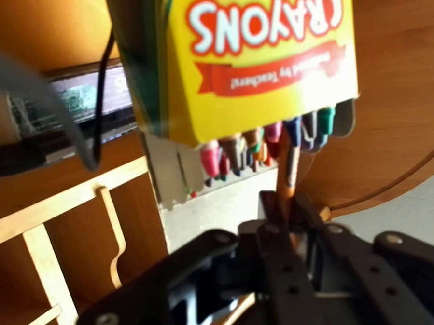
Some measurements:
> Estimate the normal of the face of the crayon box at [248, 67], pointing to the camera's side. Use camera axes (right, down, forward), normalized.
[0.43, 0.17, -0.89]
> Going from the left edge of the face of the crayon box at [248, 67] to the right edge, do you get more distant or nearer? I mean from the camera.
More distant.
